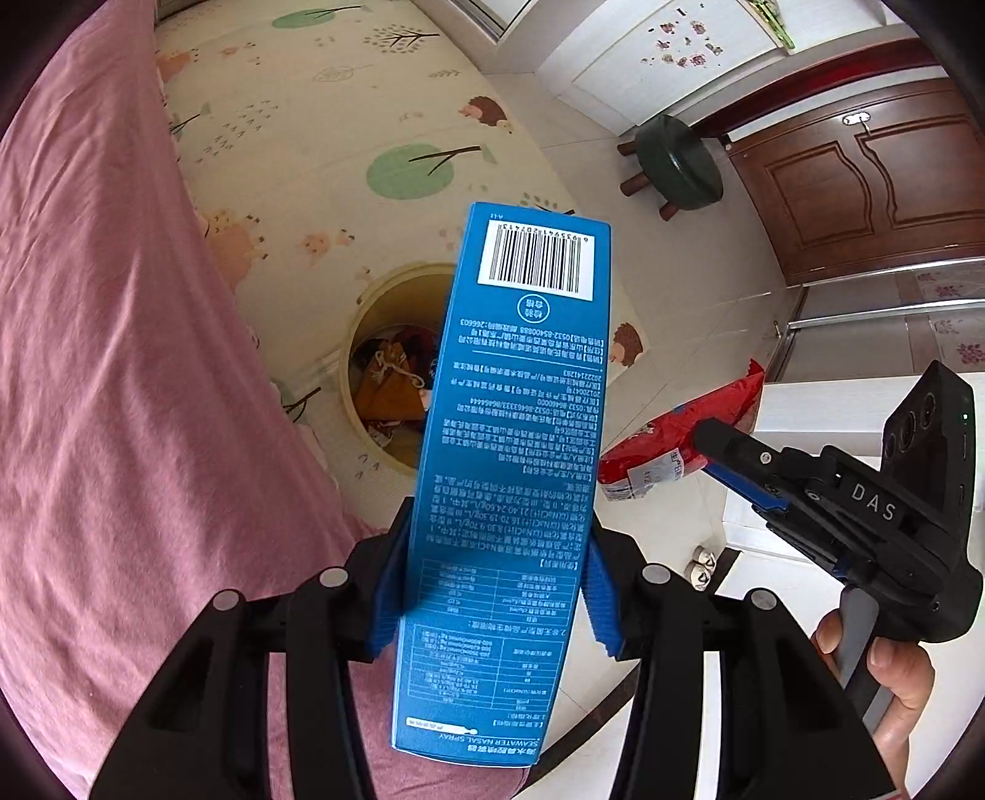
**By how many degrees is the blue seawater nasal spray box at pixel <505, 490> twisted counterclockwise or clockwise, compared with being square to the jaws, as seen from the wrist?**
9 deg clockwise

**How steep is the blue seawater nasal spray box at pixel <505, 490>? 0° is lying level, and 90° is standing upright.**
4 deg

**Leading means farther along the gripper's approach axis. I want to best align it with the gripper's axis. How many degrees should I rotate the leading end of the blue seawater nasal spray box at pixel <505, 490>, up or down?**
Turn it 65 deg down

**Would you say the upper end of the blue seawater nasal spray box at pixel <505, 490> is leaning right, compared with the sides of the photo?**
Yep

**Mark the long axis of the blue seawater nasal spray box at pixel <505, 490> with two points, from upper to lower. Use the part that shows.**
<542, 209> and <460, 764>

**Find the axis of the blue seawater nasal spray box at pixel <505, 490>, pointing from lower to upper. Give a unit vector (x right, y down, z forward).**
[0.15, -0.97, 0.19]

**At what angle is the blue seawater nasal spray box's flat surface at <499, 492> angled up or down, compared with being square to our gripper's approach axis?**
24 deg up

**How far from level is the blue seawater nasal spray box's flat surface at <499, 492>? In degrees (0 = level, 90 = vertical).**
27 deg

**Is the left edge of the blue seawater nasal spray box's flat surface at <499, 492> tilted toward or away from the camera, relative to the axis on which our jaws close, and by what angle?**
1 deg toward

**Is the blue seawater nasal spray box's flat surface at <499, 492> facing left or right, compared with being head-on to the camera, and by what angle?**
3 deg right

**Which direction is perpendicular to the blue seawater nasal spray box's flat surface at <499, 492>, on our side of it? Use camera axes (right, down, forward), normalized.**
[0.03, -0.19, -0.98]

